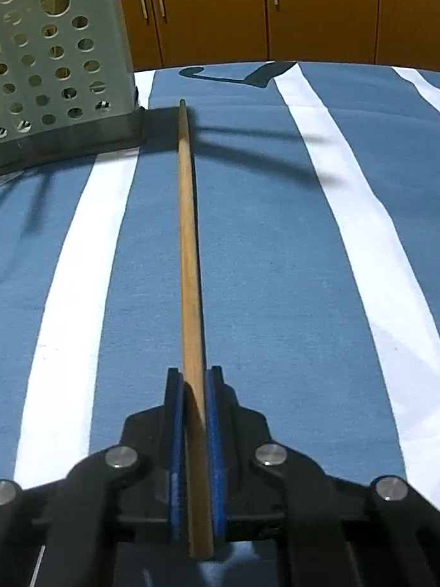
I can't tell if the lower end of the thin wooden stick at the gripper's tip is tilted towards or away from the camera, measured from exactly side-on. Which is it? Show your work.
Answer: Ends: lower (203, 560); upper (182, 100)
Axis, upper to lower (right, down, forward): [0.08, 0.78, -0.62]
Result: Towards the camera.
